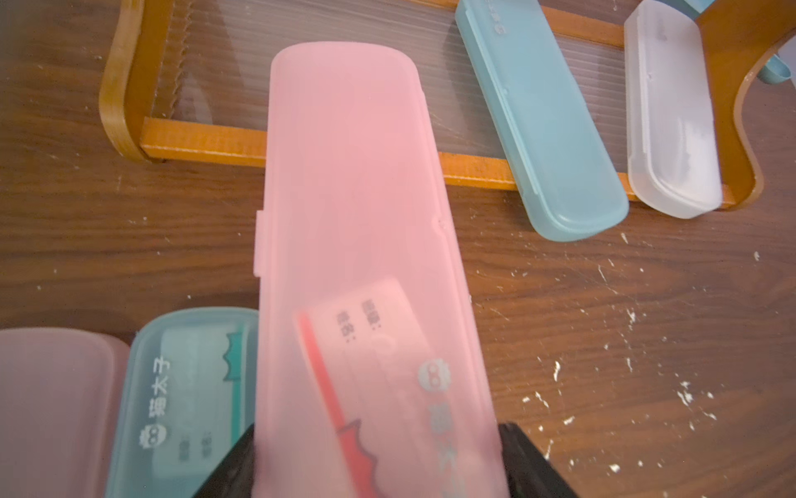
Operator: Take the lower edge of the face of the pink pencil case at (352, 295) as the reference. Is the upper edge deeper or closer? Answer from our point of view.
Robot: deeper
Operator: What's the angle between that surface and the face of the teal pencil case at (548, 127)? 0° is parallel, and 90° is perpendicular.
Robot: 6 degrees
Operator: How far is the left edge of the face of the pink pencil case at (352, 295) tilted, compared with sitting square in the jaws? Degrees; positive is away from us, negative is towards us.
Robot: -8
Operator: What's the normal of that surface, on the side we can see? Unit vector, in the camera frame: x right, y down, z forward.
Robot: x=0.14, y=-0.43, z=-0.89
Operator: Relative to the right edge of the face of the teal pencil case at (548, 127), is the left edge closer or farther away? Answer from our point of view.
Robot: closer
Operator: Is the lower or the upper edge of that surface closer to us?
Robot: the lower edge
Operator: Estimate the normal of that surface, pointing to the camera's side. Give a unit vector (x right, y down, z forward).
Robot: x=0.18, y=-0.34, z=-0.92
